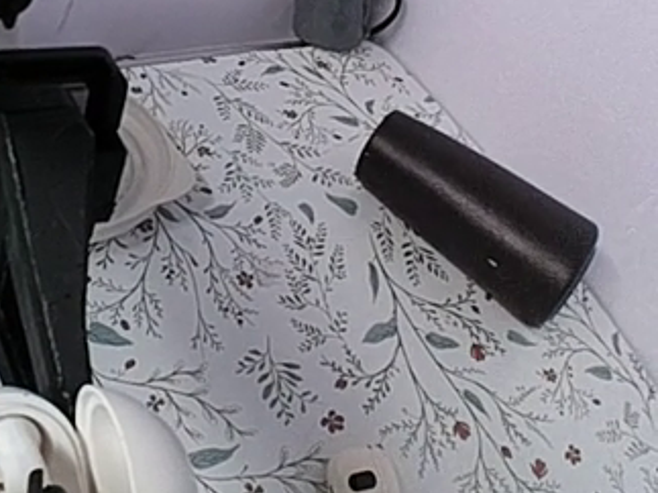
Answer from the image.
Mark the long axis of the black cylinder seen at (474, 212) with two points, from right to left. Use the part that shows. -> (574, 290) and (371, 138)
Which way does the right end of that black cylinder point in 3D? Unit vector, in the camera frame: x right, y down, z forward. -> (0.75, 0.60, -0.28)
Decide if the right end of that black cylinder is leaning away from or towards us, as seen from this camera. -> Towards us.
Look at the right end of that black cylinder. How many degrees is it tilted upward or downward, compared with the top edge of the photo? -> Downward by 37 deg.
